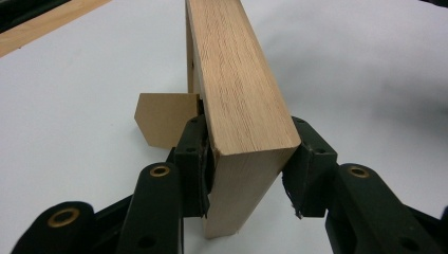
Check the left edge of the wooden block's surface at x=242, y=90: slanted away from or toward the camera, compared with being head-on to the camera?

Toward the camera

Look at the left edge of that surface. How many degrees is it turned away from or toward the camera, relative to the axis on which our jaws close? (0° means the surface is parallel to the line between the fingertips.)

Toward the camera by 5 deg

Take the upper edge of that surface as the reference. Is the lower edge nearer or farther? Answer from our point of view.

Nearer

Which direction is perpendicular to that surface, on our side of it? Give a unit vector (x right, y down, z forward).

x=0.09, y=-0.55, z=-0.83

